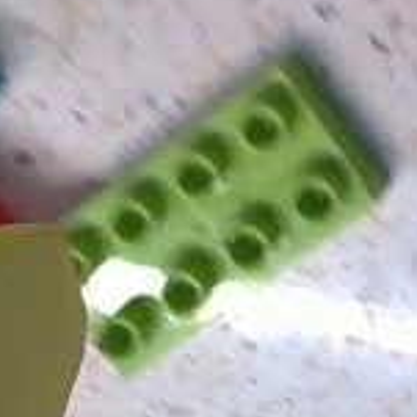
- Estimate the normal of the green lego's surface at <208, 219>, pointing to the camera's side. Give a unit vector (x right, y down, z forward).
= [-0.41, 0.31, -0.86]
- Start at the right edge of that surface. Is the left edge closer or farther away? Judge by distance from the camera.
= farther away
